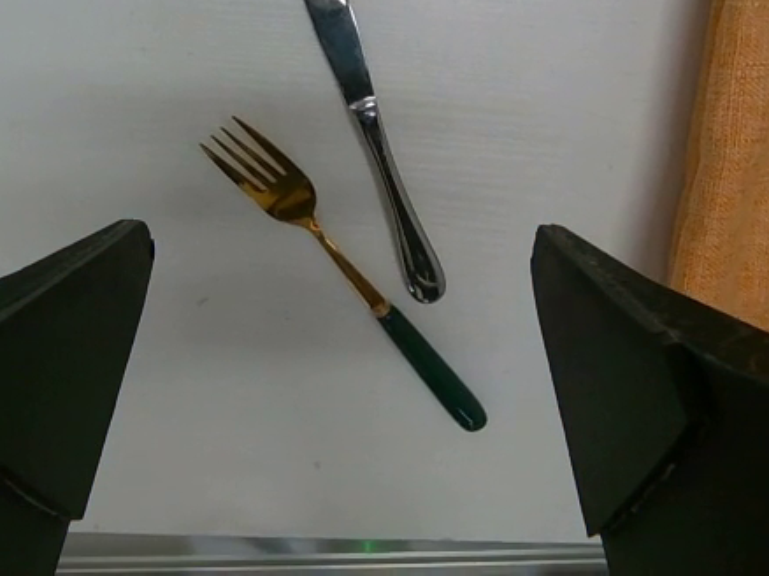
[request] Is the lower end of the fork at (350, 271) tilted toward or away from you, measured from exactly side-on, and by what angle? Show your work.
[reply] Ends: lower (482, 427); upper (226, 123)
Axis, upper to lower (right, down, forward): (0.59, 0.70, 0.40)
Result: 23° away from me
